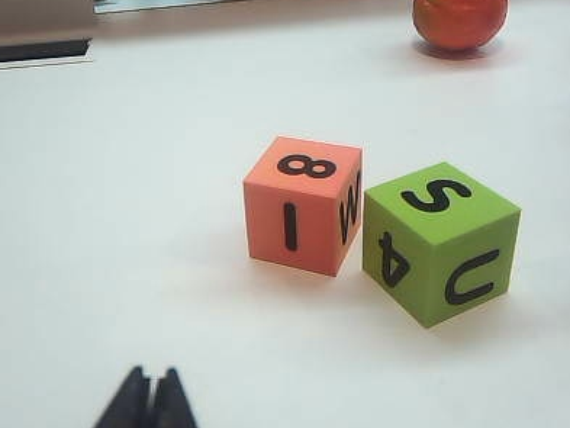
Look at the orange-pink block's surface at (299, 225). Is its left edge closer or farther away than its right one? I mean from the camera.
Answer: Farther away.
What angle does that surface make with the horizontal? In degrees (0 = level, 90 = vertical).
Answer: 89 degrees.
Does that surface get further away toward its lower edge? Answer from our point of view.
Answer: Yes.
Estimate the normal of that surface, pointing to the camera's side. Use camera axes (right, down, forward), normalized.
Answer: (-0.34, 0.55, -0.76)
